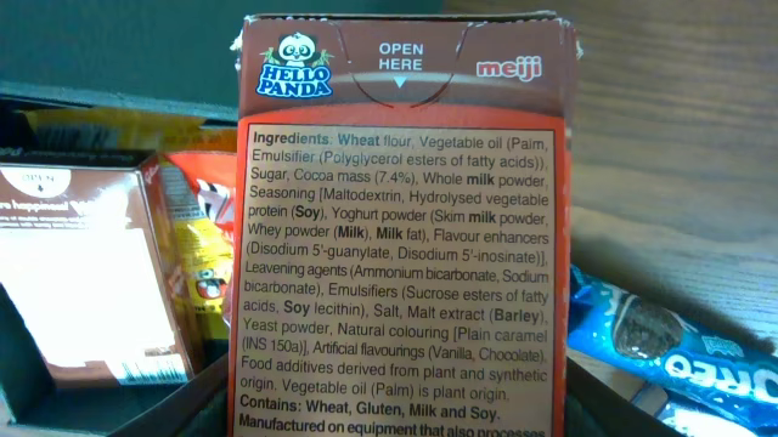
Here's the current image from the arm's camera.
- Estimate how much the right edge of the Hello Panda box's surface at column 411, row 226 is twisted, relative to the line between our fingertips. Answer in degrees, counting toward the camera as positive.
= 1
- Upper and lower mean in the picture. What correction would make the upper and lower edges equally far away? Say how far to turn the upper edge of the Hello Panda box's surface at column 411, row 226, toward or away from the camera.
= turn it toward the camera by 1 deg
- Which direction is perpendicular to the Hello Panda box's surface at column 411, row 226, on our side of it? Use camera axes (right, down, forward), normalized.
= [-0.02, -0.04, -1.00]
